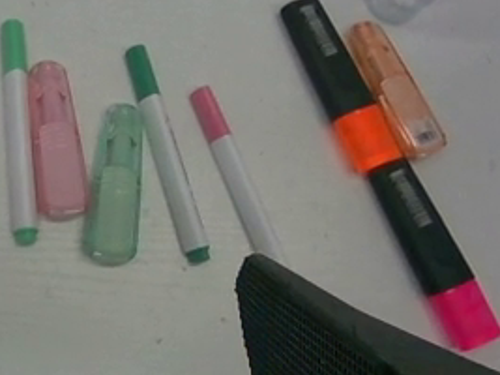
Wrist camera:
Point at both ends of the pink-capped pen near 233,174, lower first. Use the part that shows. 269,262 and 198,88
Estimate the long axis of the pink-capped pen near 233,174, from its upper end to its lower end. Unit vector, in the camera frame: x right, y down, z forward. x=0.37, y=0.92, z=-0.11
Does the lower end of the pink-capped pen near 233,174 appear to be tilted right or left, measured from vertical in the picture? right
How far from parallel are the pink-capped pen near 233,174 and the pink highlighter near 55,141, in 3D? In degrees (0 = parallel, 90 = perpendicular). 14°
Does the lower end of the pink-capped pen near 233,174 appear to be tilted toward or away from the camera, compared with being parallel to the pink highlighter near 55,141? away from the camera
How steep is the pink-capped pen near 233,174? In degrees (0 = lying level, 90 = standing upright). 0°
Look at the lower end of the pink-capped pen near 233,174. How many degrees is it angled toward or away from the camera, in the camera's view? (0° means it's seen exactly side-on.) 8° toward the camera
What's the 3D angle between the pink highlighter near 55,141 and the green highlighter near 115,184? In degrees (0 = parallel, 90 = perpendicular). 13°
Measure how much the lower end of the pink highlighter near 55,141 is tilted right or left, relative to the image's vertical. 7° right
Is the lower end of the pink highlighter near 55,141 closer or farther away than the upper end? closer
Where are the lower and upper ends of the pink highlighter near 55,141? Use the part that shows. 65,220 and 46,60
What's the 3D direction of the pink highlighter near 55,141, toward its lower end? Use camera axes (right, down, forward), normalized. x=0.18, y=0.95, z=-0.26
